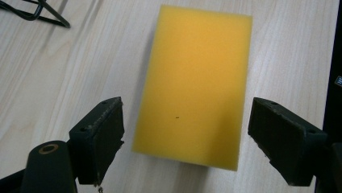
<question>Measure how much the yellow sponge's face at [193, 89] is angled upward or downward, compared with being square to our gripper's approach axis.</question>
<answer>Upward by 28°.</answer>
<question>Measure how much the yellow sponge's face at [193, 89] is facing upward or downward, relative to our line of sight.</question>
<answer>Upward by 13°.</answer>
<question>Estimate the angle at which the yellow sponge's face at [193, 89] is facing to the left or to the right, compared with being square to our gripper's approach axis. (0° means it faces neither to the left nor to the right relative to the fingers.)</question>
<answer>To the left by 1°.</answer>
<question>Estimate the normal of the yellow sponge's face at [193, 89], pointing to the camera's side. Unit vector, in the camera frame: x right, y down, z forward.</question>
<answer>x=-0.02, y=-0.19, z=-0.98</answer>
